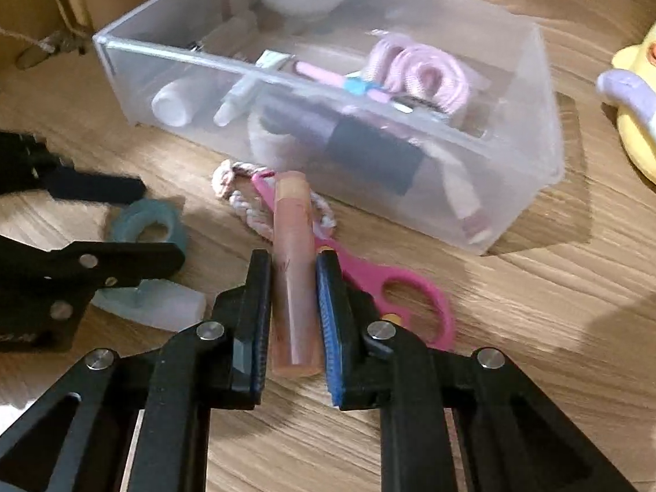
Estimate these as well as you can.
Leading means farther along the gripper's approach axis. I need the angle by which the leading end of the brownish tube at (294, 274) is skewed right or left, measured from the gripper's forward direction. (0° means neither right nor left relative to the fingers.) Right by 1 deg.
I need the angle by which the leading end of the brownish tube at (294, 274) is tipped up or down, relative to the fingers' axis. Up by 28 deg.
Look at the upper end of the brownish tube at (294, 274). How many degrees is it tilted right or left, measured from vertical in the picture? 0 deg.
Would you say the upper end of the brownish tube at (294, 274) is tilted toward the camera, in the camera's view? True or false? False.
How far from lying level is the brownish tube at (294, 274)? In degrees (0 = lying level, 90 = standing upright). 7 deg.
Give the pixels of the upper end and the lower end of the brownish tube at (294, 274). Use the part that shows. (294, 171) and (293, 377)
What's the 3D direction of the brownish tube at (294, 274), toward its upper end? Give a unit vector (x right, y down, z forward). (-0.06, -0.81, 0.58)
